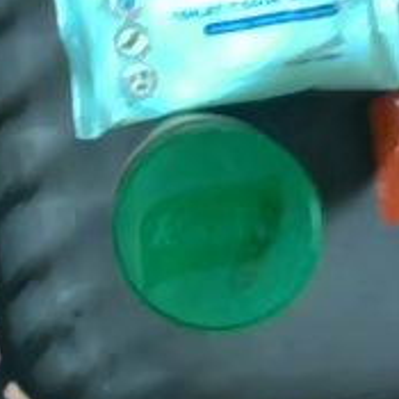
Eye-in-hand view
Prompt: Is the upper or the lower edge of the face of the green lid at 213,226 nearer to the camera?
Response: upper

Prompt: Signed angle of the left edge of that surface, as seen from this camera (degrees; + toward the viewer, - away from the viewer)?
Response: 5

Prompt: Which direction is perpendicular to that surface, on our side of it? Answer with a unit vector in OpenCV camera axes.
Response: x=0.08, y=0.16, z=-0.98

